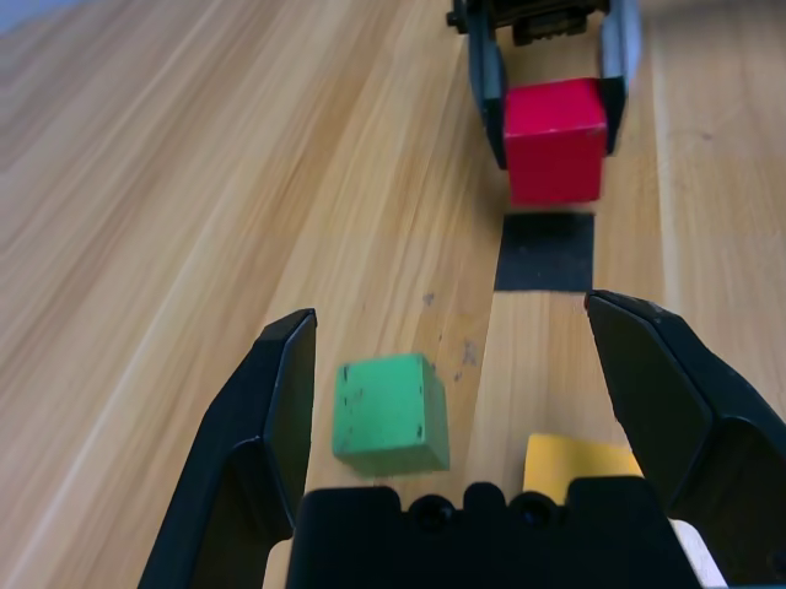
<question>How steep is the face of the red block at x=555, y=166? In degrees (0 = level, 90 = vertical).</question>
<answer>86°</answer>
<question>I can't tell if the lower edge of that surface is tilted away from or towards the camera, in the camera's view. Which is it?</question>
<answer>away from the camera</answer>
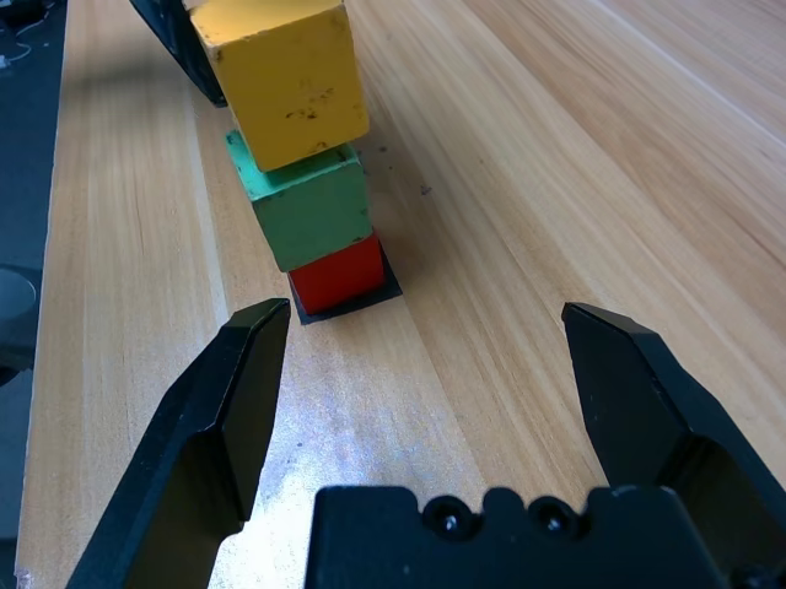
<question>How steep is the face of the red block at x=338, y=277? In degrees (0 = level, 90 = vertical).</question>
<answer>89°</answer>
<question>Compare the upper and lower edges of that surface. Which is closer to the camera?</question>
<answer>the upper edge</answer>
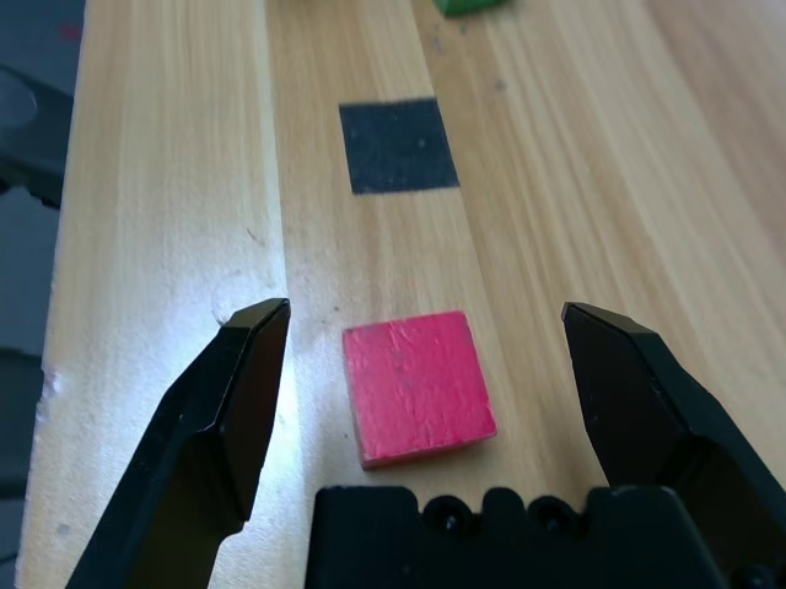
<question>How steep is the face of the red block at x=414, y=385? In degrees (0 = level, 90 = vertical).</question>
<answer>1°</answer>
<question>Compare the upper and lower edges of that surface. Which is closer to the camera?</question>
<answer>the lower edge</answer>
